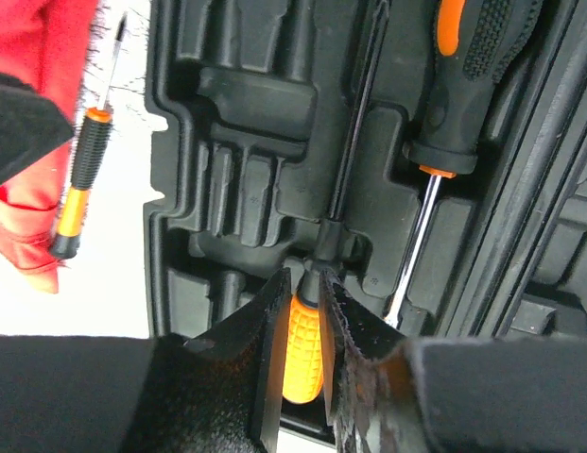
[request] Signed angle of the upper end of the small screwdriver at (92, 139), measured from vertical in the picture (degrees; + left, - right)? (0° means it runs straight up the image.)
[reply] -15
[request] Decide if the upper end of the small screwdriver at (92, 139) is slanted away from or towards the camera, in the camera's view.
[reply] towards the camera
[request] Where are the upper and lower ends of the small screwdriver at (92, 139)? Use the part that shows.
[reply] (126, 14) and (61, 259)
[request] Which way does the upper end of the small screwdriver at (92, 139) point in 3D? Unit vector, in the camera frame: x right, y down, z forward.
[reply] [0.41, -0.86, -0.31]
